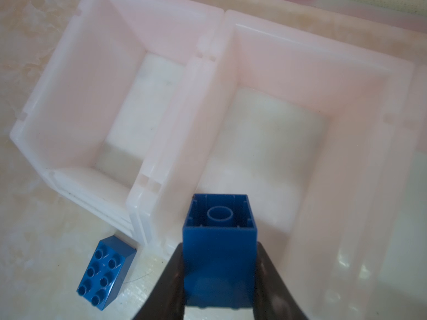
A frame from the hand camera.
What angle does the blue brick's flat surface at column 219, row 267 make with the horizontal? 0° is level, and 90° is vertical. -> 18°
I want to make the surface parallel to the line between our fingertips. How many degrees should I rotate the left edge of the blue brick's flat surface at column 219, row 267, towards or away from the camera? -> 0°
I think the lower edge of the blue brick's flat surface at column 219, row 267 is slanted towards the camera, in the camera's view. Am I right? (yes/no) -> no
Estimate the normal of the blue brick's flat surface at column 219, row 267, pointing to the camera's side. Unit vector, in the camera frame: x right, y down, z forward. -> x=-0.01, y=0.17, z=-0.99
